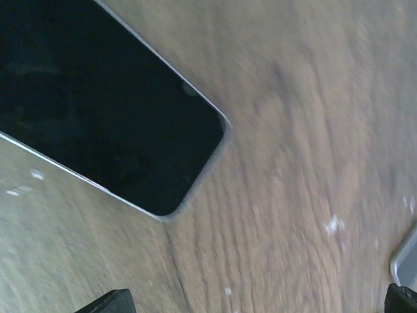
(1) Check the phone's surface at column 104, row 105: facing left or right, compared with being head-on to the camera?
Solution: right
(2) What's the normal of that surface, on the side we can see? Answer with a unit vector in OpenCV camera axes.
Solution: (0.44, 0.15, -0.88)
